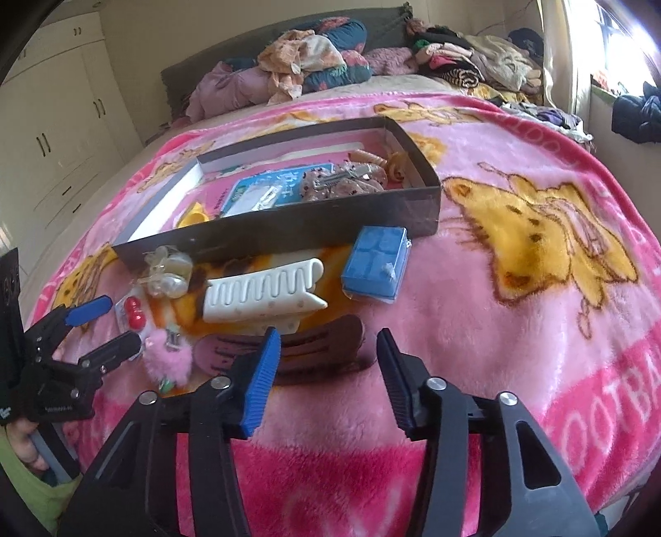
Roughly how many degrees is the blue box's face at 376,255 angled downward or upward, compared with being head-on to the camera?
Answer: Upward by 40°.
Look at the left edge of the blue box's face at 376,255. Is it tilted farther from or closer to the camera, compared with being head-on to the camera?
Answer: Farther from the camera.
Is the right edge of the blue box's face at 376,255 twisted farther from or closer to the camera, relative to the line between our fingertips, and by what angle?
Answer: Closer to the camera by 16°.
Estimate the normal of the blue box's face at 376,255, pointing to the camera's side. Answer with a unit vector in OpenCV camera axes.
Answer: [-0.27, -0.60, -0.76]
